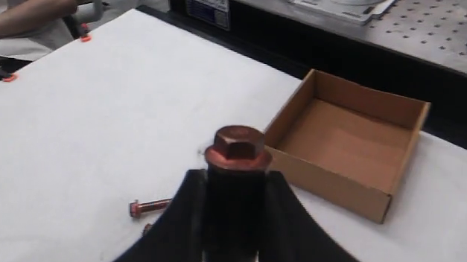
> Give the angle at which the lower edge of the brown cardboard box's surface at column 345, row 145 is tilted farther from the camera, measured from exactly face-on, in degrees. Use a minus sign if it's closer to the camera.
-41
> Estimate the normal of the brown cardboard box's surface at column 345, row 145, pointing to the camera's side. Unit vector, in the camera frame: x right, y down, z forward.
(-0.07, -0.68, -0.73)
